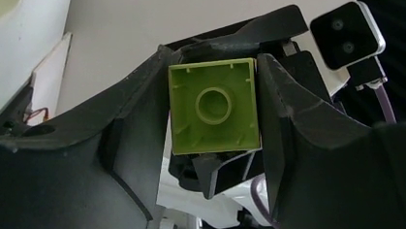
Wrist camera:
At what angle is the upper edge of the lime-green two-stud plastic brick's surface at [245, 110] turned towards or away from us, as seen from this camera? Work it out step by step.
Normal (right, down, forward): (-0.15, 0.12, -0.98)
Result: towards by 6°
